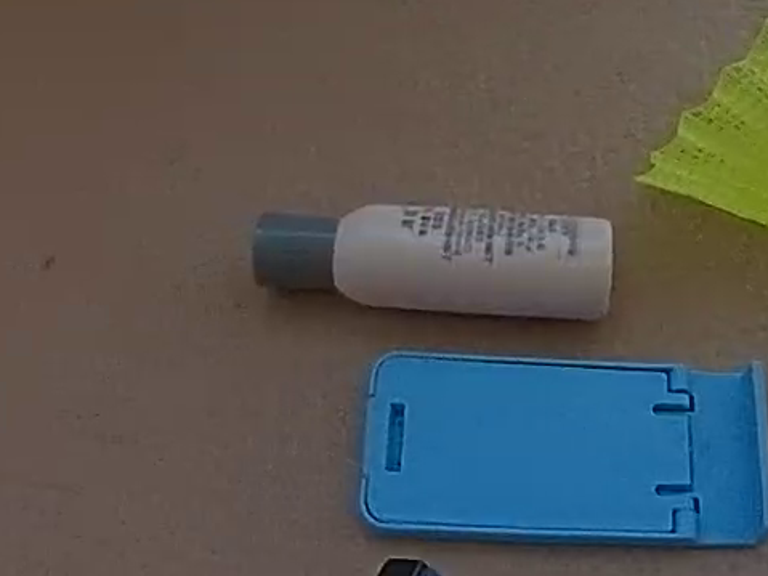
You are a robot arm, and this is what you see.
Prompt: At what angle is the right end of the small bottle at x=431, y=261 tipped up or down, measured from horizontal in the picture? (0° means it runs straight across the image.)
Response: 5 deg down

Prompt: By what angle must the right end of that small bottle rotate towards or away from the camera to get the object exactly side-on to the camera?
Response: turn it 6 deg away from the camera

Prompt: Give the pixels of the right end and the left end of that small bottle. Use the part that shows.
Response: x=611, y=276 and x=252, y=246

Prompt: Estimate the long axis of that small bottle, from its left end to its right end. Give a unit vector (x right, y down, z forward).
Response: [0.98, 0.08, -0.15]

